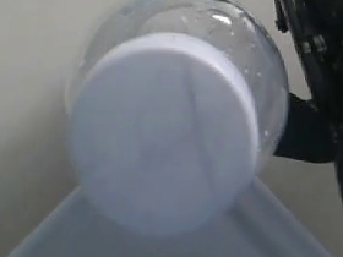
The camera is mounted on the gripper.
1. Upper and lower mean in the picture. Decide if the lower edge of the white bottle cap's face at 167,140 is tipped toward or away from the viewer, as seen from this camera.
Away.
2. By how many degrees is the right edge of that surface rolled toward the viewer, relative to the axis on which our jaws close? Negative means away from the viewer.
3
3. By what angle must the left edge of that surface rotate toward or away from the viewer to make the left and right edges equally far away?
Turn it 2 degrees toward the viewer.
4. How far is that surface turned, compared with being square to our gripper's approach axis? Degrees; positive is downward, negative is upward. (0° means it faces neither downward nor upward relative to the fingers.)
-24
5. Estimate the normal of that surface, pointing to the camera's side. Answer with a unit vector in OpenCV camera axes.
[-0.02, 0.19, -0.98]
